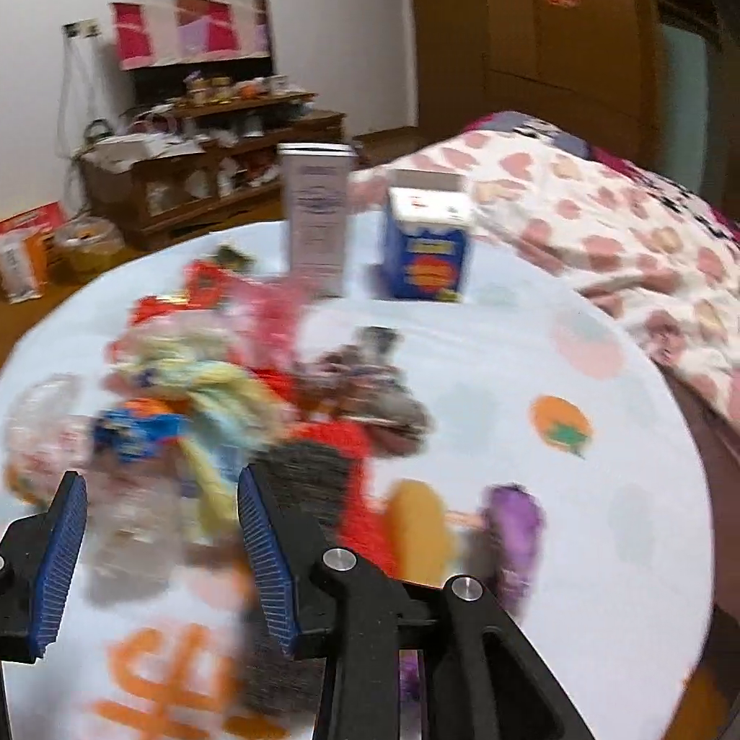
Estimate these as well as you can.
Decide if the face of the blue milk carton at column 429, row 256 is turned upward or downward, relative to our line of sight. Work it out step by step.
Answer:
Normal (right, down, forward): x=0.12, y=0.63, z=-0.77
Result: Downward.
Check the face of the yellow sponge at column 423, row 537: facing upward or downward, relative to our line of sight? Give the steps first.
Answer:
Normal (right, down, forward): x=0.04, y=-0.73, z=-0.69
Result: Upward.
